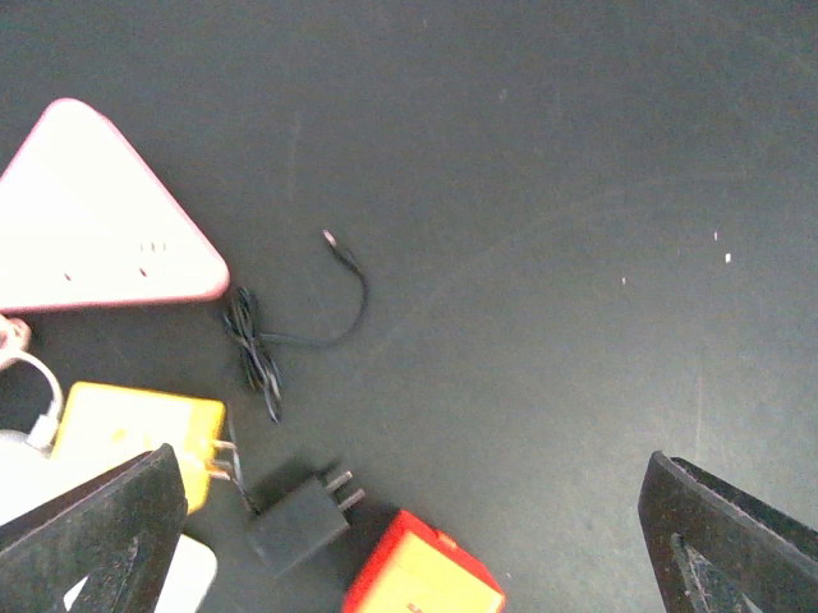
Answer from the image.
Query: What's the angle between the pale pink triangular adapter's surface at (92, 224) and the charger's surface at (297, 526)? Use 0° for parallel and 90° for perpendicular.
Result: 11°
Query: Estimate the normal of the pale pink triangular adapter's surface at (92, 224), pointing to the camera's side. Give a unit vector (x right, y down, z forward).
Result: (0.09, -0.03, -1.00)
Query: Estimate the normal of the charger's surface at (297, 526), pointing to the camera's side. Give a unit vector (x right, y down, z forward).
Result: (0.08, -0.22, -0.97)
